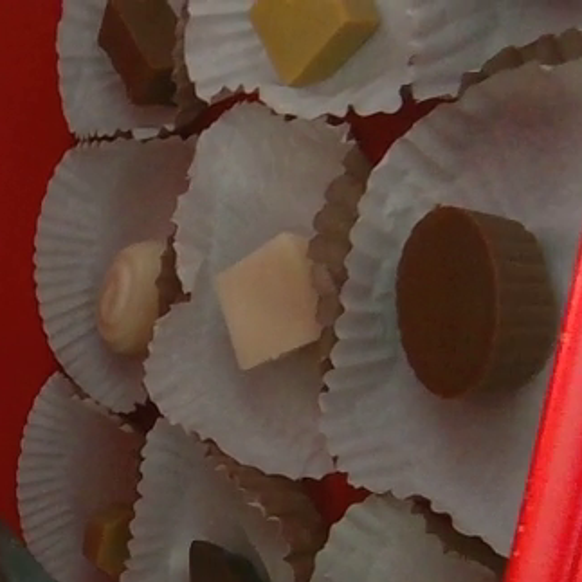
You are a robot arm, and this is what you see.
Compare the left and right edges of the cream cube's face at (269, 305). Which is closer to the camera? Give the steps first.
Normal (right, down, forward): (-0.66, -0.02, -0.75)
Result: The right edge
